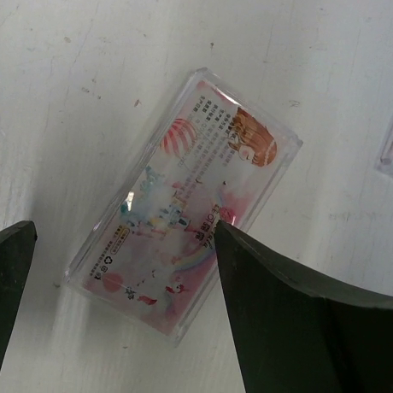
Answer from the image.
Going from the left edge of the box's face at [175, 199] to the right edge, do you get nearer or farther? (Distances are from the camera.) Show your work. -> Normal (right, down, forward): (0.29, 0.05, -0.96)
Result: farther
